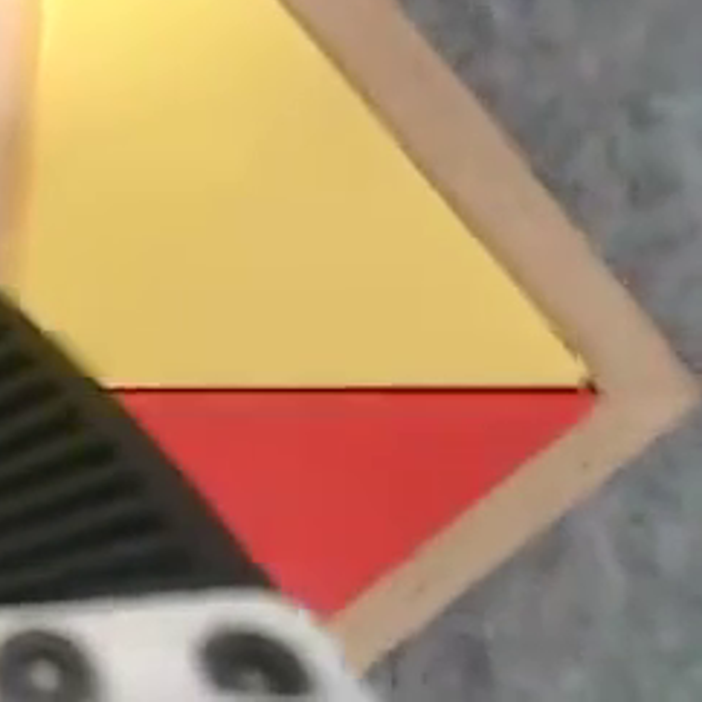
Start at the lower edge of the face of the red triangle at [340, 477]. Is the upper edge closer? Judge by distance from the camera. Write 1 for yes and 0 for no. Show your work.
Normal (right, down, forward): (0.39, 0.43, -0.81)
Result: 1

